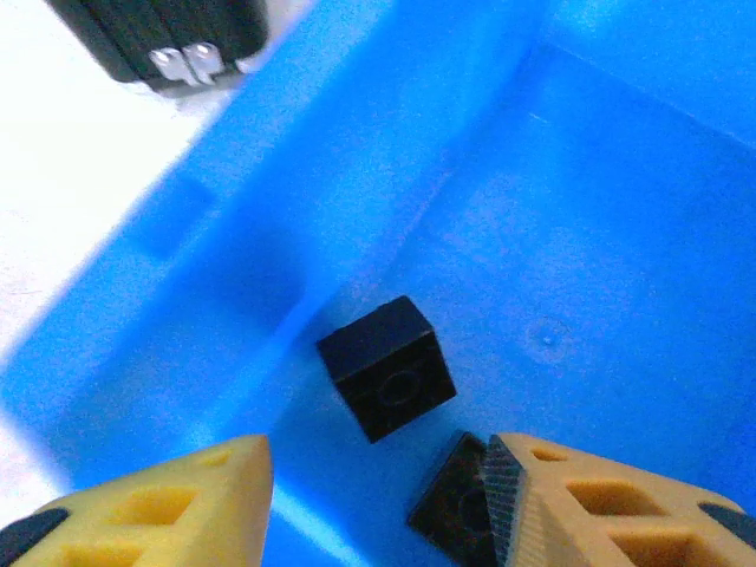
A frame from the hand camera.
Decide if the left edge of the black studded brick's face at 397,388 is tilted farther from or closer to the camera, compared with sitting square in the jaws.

closer

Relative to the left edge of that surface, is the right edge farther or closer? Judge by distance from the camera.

farther

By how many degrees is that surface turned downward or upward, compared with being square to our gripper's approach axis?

down by 5 degrees

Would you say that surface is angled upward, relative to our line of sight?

no

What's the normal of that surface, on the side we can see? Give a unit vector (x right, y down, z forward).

[0.38, 0.47, -0.80]

